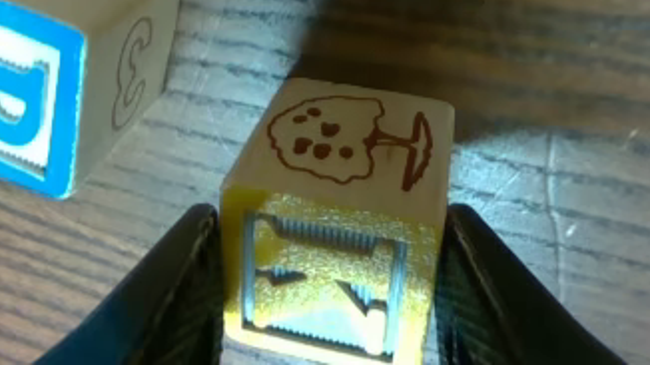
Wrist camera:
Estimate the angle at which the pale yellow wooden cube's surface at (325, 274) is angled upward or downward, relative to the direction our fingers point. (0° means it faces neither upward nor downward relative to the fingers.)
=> 7 degrees up
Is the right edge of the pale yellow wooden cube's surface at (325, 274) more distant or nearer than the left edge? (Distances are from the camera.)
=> Nearer
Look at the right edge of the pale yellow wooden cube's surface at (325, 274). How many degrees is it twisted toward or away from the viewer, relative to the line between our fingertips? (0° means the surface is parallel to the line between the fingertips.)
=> 11 degrees toward
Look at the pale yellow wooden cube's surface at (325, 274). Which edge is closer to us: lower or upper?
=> Upper
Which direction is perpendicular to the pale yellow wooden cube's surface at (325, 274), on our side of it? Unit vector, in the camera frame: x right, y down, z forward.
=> (-0.20, 0.54, -0.82)
